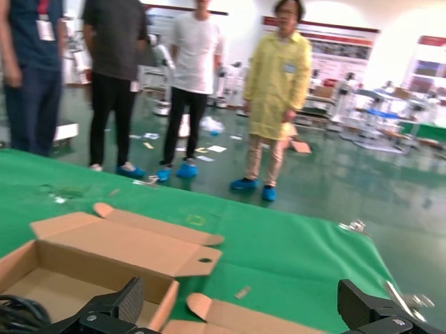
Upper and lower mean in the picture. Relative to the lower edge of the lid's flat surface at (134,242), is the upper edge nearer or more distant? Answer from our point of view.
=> More distant.
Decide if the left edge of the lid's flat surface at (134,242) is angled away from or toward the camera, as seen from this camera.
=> Toward.
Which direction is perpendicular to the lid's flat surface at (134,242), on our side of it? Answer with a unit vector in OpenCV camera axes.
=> x=0.20, y=-0.98, z=-0.04
